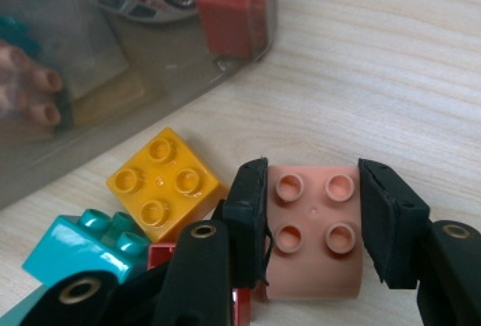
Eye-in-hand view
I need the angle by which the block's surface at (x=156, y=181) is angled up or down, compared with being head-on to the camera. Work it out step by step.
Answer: Normal (right, down, forward): x=-0.18, y=-0.22, z=-0.96
Result: Up by 10°.
